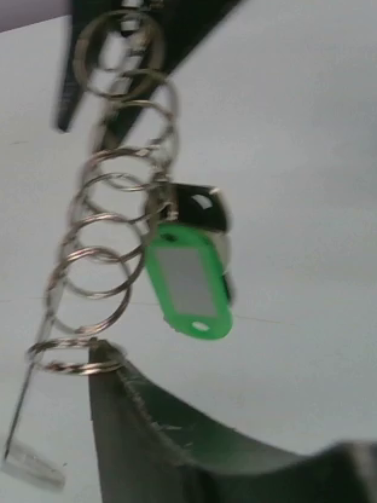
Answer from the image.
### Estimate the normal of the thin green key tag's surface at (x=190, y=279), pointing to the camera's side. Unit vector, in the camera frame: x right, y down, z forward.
(-0.28, 0.68, -0.68)

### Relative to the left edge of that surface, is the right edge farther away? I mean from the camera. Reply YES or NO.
NO

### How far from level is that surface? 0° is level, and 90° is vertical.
80°

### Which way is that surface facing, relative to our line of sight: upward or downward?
downward

